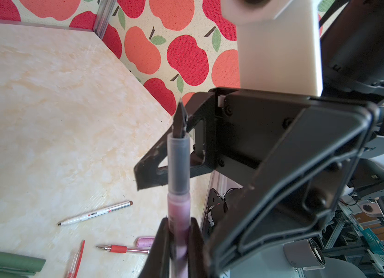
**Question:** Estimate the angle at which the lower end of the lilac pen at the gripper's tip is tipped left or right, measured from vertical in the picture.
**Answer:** Right by 1°.

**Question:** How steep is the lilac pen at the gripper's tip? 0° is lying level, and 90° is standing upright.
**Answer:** 41°.

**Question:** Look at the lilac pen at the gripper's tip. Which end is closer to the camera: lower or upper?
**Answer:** The upper end.

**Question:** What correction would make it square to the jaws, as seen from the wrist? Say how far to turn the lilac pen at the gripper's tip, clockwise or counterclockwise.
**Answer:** Turn it clockwise by 1°.

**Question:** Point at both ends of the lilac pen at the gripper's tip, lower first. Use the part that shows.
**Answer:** column 180, row 277 and column 177, row 100

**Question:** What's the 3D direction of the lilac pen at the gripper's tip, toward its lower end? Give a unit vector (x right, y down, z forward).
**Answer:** x=-0.01, y=0.96, z=0.28

